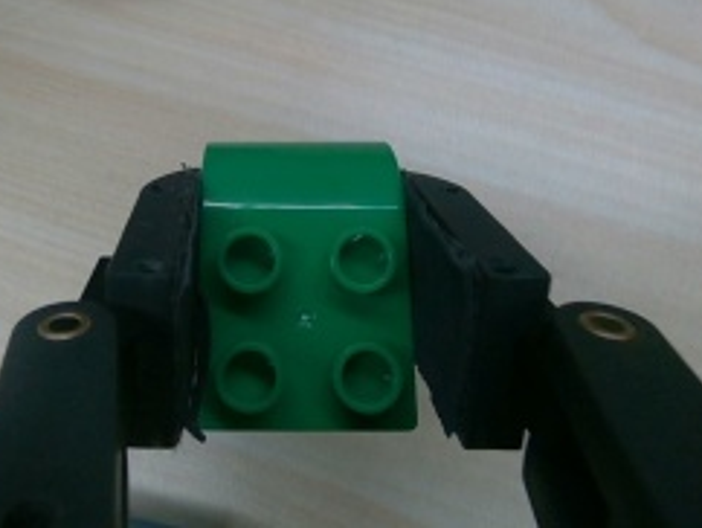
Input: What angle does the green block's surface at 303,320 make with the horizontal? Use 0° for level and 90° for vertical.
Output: 13°
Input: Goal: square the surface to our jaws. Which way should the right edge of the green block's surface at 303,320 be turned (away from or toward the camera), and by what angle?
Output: Turn it 3° away from the camera
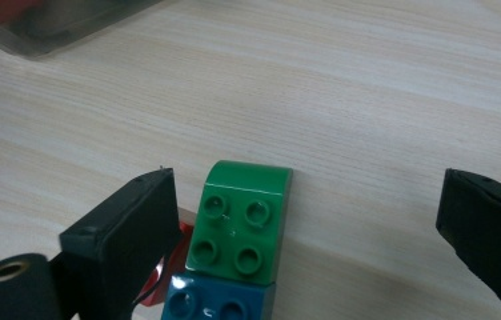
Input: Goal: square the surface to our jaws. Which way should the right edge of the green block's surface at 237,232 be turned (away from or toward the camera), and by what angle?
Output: Turn it 3° away from the camera
